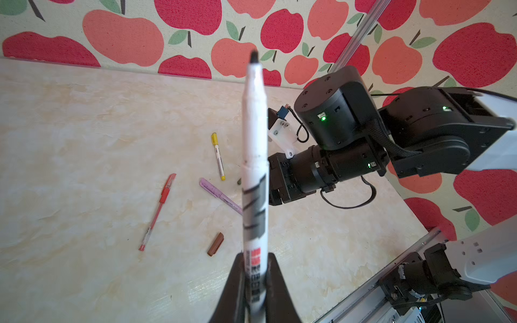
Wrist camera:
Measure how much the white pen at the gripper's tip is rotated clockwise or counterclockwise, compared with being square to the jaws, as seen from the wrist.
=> 0°
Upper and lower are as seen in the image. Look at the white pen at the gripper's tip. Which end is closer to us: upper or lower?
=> the upper end
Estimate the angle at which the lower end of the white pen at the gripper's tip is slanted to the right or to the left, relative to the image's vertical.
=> 0°
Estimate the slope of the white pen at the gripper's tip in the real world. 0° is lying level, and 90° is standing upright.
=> 51°
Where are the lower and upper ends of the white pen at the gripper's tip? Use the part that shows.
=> <255, 321> and <254, 51>
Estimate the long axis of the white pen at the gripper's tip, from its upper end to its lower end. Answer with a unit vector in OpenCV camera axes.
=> x=0.00, y=0.95, z=0.30
